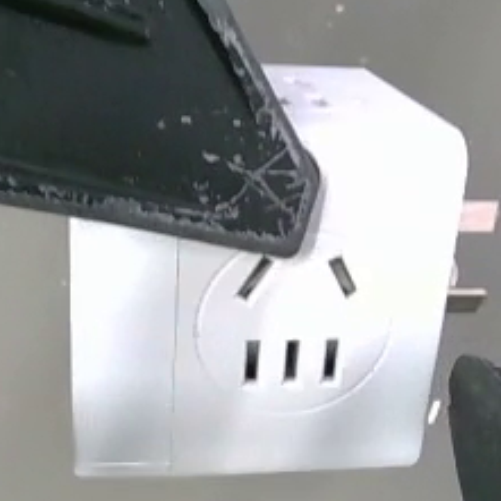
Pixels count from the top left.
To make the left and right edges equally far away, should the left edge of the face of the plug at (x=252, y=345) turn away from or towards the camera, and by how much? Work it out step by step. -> Normal (right, down, forward): [0.08, 0.31, -0.95]
Result: Turn it 5 degrees away from the camera.
